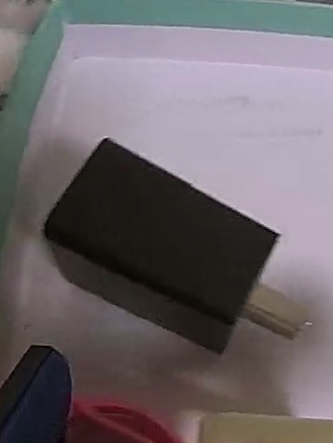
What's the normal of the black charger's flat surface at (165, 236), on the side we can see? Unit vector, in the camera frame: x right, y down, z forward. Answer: (0.01, -0.38, -0.93)
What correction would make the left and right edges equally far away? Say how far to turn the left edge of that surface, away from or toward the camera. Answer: Turn it away from the camera by 1°
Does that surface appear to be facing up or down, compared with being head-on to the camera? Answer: Up
